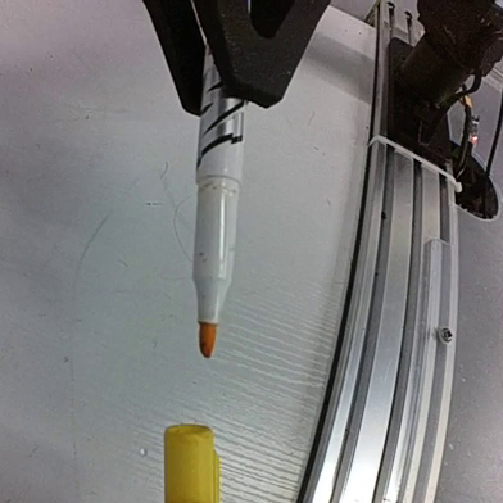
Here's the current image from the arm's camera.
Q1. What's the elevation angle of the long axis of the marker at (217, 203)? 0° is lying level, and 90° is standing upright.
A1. 21 degrees

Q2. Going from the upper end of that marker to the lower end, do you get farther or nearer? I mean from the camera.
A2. Nearer

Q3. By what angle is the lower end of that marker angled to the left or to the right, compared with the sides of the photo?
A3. Left by 3 degrees

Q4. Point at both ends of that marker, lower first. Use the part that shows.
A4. (209, 357) and (223, 49)

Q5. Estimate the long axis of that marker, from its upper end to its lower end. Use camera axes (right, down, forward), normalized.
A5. x=-0.04, y=0.99, z=-0.15

